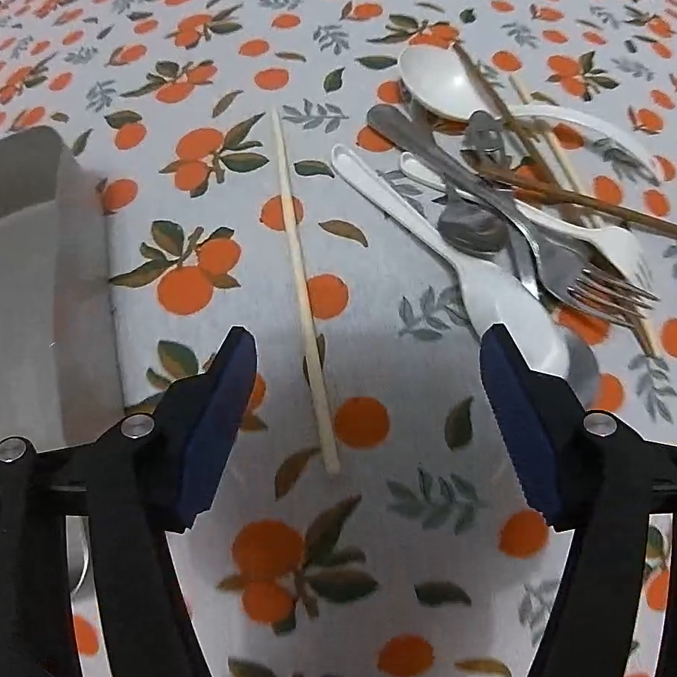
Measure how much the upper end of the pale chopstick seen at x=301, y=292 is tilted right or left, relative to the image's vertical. left by 9 deg
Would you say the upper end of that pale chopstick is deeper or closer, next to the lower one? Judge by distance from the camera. deeper
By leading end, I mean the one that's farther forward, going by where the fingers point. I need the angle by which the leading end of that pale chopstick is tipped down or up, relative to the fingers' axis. up by 41 deg
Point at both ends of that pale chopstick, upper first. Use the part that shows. x=275, y=107 and x=335, y=474
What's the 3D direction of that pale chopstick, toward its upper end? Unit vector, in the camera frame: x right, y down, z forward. [-0.18, -0.93, 0.33]
